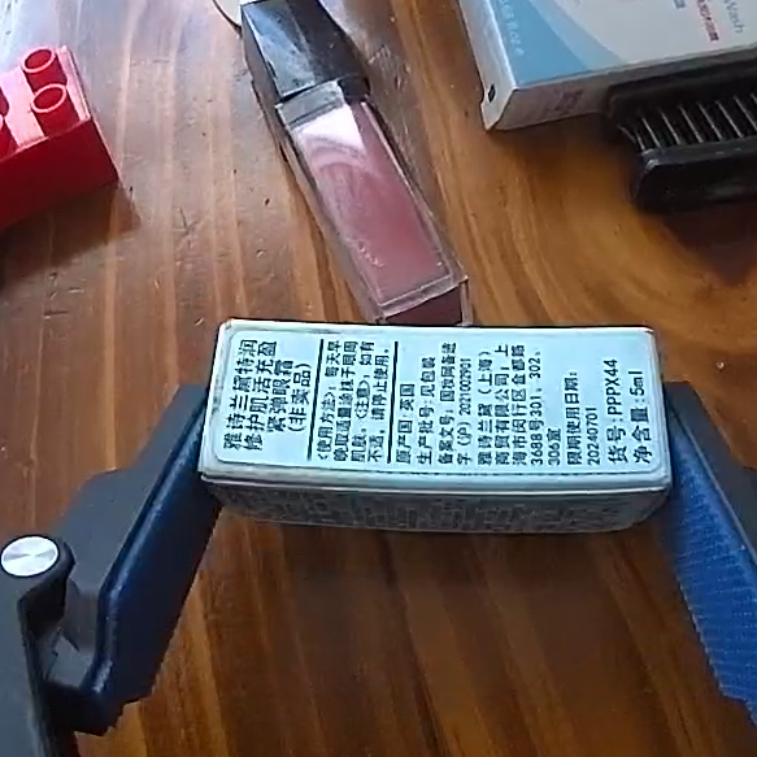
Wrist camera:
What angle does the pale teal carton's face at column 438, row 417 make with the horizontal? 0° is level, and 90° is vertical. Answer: 2 degrees
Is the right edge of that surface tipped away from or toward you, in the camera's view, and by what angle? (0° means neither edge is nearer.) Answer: 0 degrees
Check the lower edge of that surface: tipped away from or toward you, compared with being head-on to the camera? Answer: Toward me
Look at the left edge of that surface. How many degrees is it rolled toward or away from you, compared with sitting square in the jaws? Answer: Away from me by 1 degree
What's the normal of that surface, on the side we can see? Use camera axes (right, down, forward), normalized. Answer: x=-0.06, y=-0.42, z=-0.90
